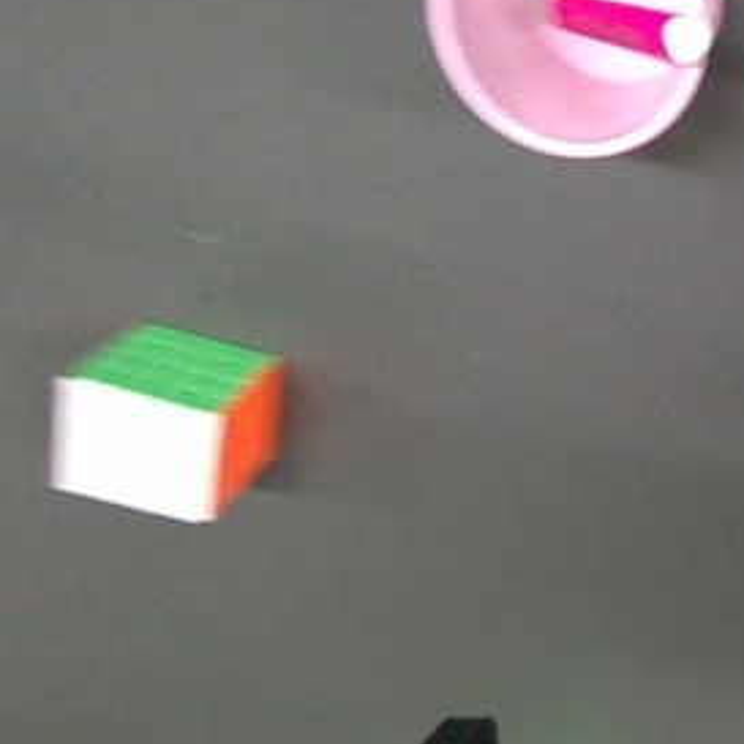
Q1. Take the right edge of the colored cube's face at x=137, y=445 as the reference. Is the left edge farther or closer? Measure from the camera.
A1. Farther

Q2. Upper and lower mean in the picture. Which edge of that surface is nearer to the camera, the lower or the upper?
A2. Upper

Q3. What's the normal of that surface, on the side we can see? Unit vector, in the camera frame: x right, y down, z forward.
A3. x=-0.27, y=0.40, z=-0.88

